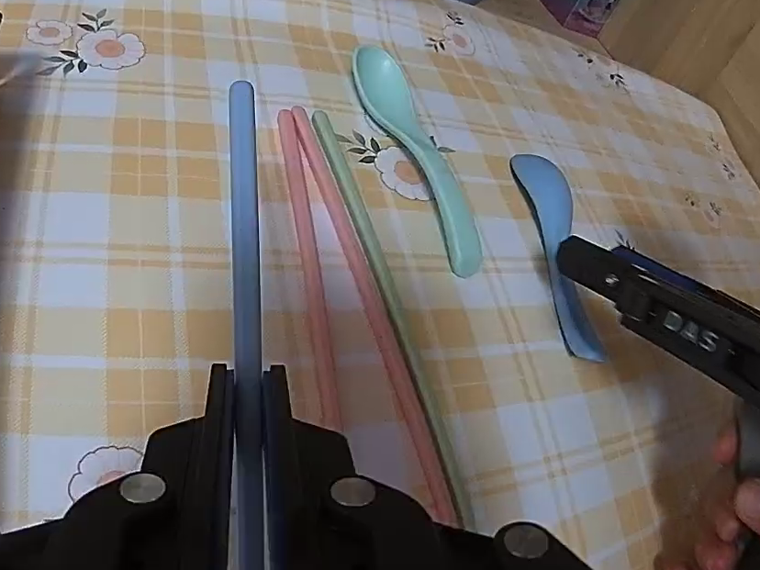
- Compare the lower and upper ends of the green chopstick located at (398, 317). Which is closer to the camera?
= Lower.
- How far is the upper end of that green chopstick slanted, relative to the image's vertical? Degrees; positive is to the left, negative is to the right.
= 20
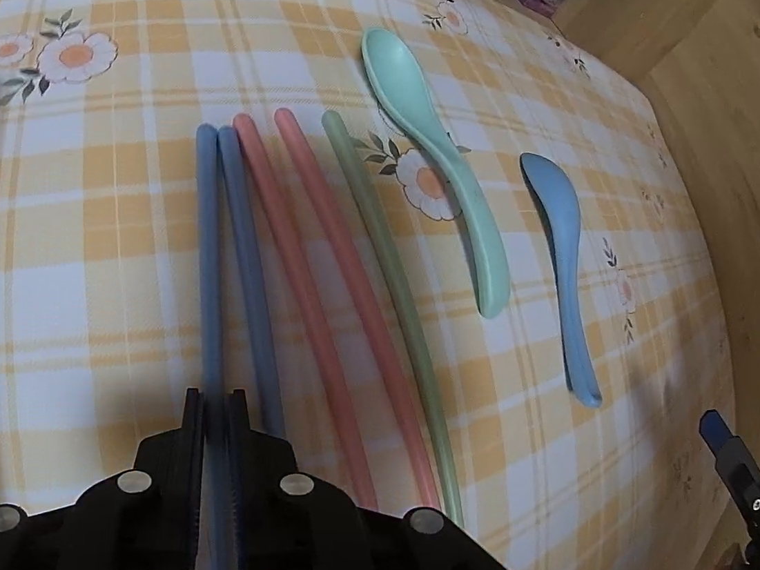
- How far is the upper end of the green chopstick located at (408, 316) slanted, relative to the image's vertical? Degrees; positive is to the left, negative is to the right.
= 17
